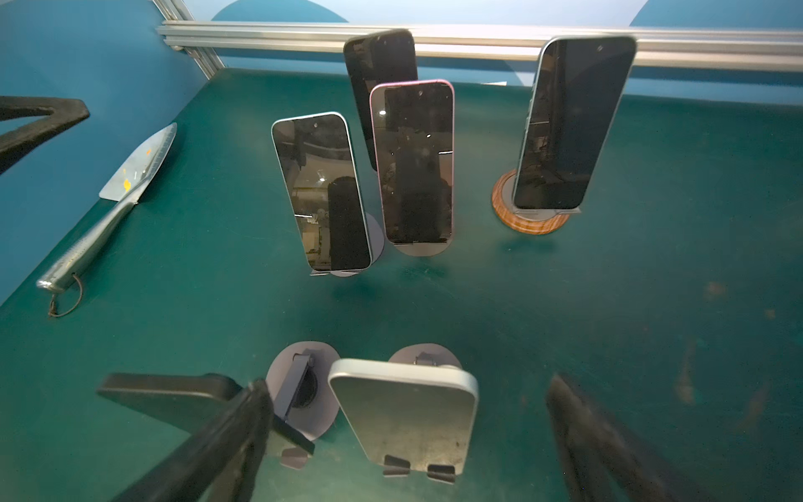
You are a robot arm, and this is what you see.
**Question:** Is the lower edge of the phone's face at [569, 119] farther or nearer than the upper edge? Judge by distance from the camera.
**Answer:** Farther.

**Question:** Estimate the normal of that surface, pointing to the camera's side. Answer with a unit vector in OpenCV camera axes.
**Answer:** (-0.09, 0.64, -0.76)

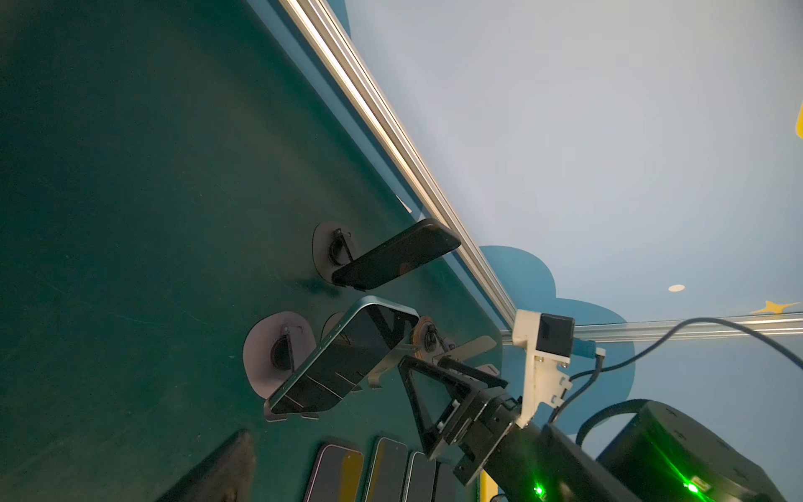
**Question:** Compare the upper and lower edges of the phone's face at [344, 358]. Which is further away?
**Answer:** The lower edge.

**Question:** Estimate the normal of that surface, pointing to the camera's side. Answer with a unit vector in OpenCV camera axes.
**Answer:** (0.39, 0.61, -0.69)

